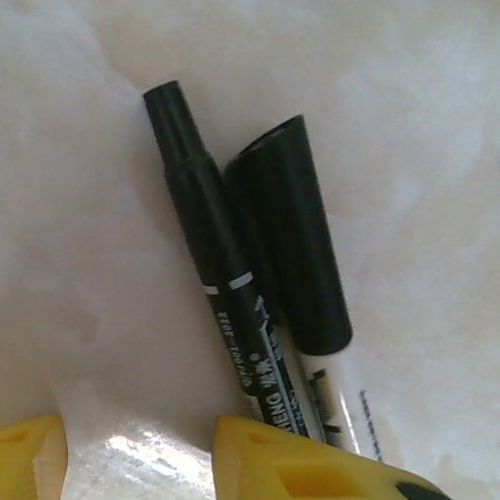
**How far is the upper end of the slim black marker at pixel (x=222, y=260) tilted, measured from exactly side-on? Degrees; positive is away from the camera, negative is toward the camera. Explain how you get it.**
Ends: upper (x=160, y=85); lower (x=285, y=440)
Axis, lower to upper (right, down, forward): (-0.30, -0.92, -0.25)
Result: -17

